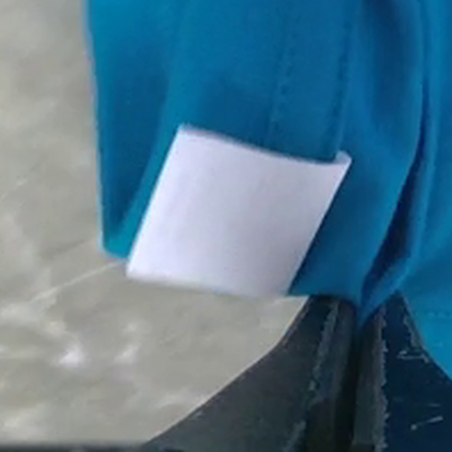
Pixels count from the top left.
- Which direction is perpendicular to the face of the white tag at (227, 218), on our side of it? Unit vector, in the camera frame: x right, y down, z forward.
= x=-0.02, y=0.57, z=-0.82
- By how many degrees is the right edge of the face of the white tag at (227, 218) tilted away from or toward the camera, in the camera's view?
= Toward the camera by 1°.
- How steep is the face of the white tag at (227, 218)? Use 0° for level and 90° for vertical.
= 8°.
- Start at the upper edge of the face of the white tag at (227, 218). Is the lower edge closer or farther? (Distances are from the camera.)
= Farther.
